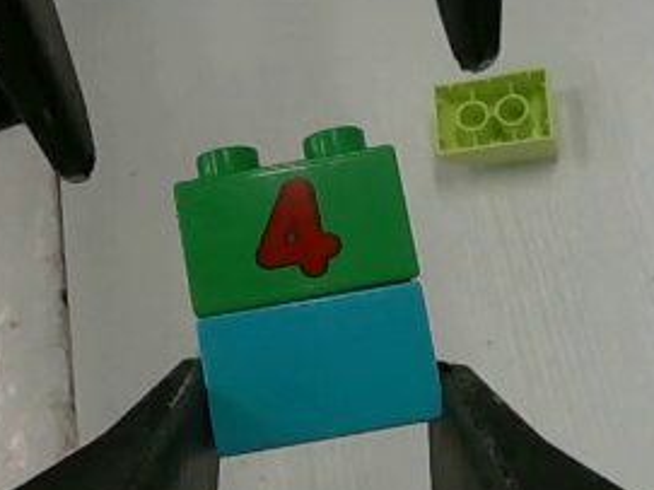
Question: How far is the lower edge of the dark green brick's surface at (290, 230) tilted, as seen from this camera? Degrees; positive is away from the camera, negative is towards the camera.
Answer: -9

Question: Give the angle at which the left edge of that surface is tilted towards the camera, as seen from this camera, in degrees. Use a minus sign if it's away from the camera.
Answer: -2

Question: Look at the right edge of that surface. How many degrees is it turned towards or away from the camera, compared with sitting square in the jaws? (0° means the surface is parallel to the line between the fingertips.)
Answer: away by 1°

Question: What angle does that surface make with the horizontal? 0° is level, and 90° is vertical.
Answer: 22°

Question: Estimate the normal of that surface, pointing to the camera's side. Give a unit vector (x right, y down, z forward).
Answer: [0.01, -0.13, -0.99]

